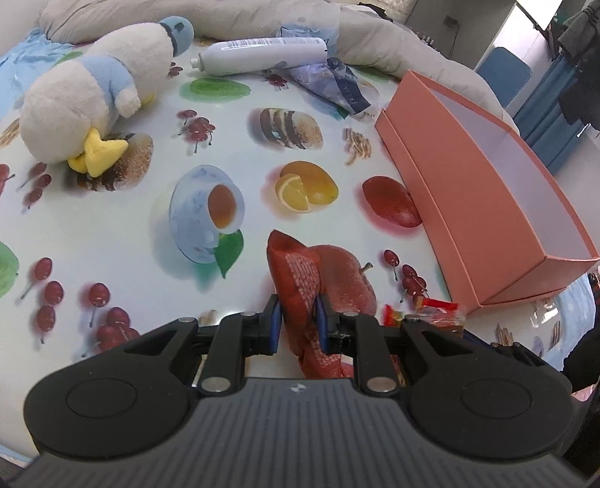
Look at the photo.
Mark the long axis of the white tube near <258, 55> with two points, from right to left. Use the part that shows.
<326, 50> and <191, 66>
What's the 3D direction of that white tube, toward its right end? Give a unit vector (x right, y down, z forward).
[0.90, -0.32, 0.30]
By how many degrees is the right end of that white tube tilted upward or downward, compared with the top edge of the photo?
Up by 7 degrees
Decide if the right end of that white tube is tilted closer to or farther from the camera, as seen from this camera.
Farther
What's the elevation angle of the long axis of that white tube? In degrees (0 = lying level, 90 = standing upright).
12 degrees
